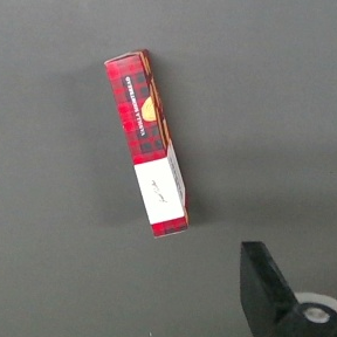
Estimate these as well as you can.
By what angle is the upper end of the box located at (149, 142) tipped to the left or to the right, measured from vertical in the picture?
left by 15 degrees

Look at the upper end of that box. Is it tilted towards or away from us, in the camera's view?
towards

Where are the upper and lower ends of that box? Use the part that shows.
(125, 54) and (174, 233)

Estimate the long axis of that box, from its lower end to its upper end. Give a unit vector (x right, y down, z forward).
(-0.25, -0.94, -0.25)

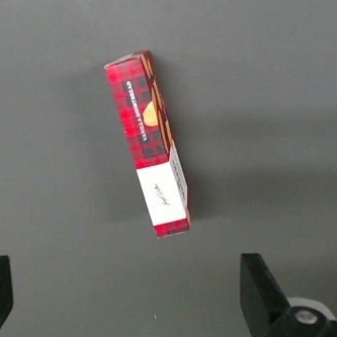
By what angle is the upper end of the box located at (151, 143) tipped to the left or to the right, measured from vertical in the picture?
left by 16 degrees

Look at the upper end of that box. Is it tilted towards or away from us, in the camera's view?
towards

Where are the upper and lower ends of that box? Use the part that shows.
(126, 55) and (177, 232)

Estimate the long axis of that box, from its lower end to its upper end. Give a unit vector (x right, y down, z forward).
(-0.26, -0.92, -0.30)

